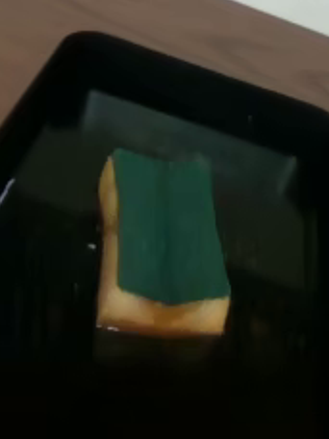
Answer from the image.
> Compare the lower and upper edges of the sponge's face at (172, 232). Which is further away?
Upper
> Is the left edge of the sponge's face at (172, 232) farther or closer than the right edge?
Closer
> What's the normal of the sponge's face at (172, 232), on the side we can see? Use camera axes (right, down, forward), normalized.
x=0.23, y=-0.64, z=-0.73
